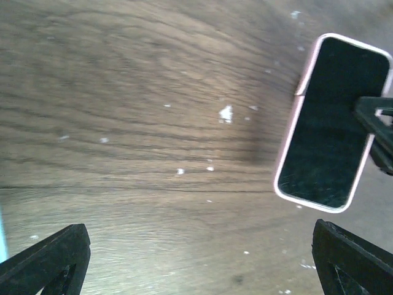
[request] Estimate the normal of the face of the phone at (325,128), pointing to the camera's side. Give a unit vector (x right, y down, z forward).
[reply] (0.02, 0.03, -1.00)
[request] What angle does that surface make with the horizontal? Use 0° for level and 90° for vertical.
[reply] 34°
